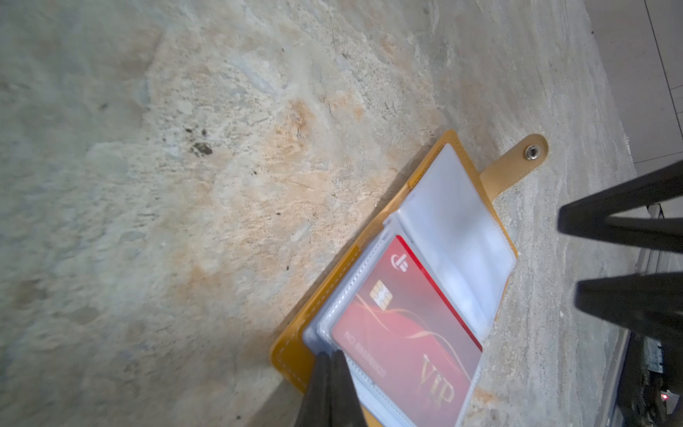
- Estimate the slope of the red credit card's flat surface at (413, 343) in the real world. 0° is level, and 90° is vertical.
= 0°
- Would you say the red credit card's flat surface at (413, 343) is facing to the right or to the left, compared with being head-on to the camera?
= To the right
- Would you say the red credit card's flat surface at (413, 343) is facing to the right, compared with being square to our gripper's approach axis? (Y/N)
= Y
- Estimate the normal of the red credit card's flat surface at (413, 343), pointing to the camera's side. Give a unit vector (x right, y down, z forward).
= (0.52, -0.17, -0.84)
